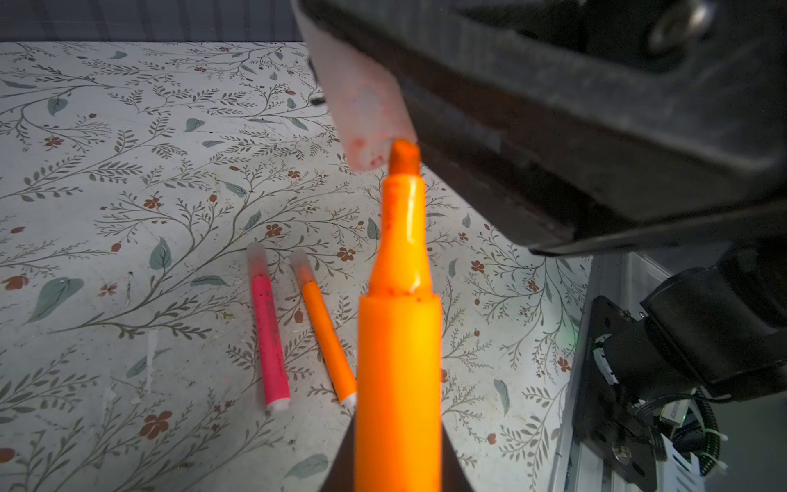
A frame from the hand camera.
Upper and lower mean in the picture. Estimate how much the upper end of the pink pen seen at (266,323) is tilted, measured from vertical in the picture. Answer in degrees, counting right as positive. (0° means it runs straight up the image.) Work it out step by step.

Ends: upper (254,242); lower (280,412)
Result: -9

